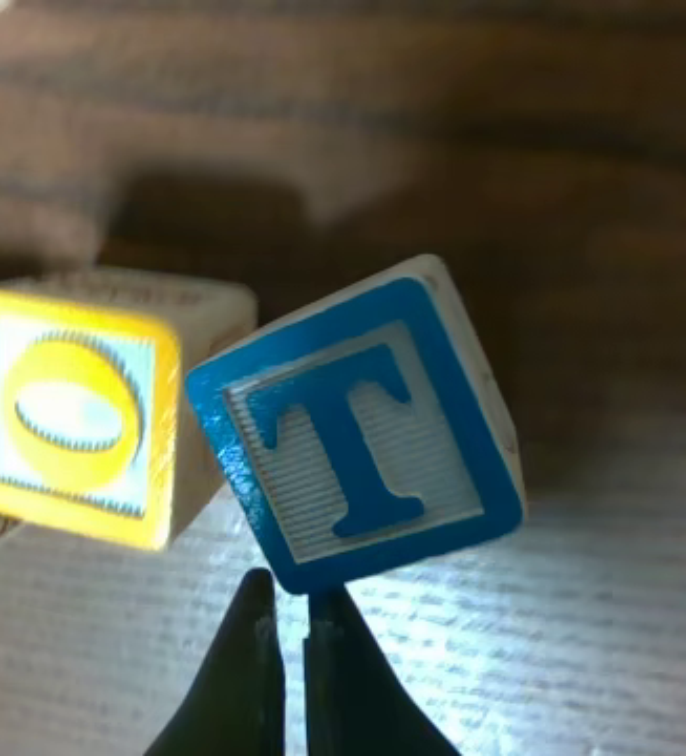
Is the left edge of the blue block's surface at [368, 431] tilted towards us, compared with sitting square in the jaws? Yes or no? No.
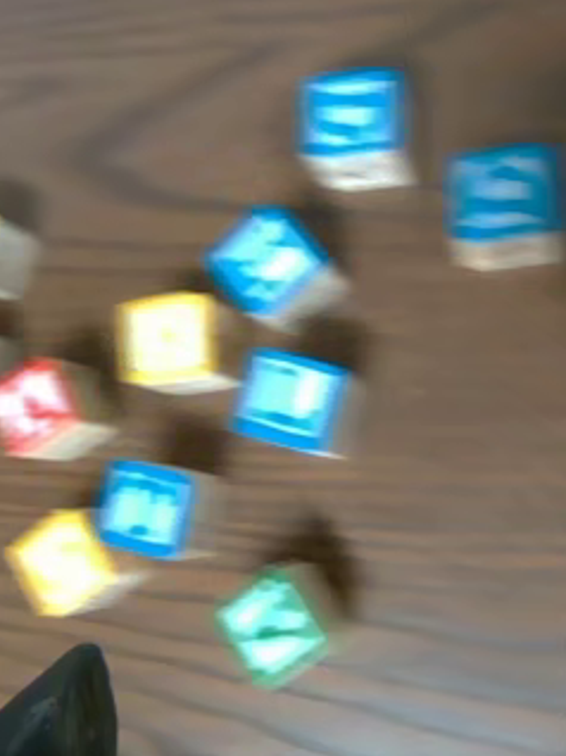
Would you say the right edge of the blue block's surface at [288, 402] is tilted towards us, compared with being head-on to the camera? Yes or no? Yes.
